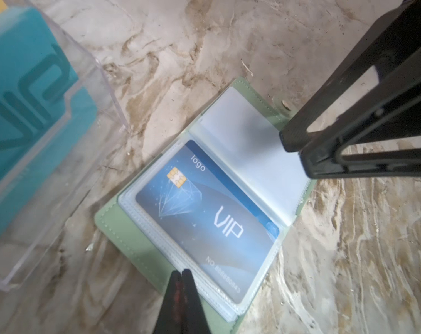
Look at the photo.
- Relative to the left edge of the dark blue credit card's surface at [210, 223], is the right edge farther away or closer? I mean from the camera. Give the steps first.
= Normal (right, down, forward): [0.39, -0.29, -0.87]
Result: farther away
